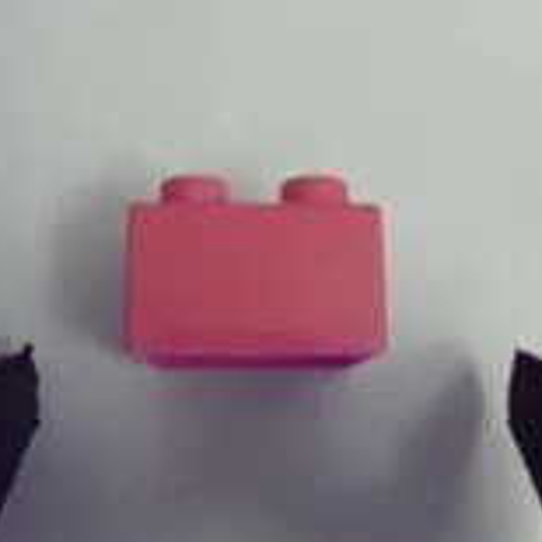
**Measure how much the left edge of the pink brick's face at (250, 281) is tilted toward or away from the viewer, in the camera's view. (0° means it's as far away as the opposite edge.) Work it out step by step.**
Normal (right, down, forward): (0.03, -0.13, -0.99)
Result: 0°

